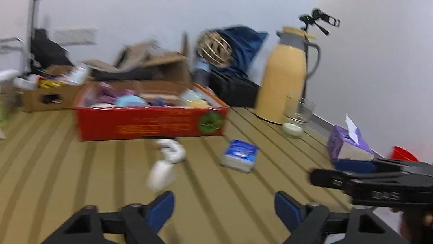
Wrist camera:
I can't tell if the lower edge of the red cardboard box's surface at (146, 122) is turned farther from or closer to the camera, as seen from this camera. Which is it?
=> farther from the camera
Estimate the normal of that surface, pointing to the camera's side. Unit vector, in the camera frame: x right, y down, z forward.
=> (0.38, 0.42, -0.82)
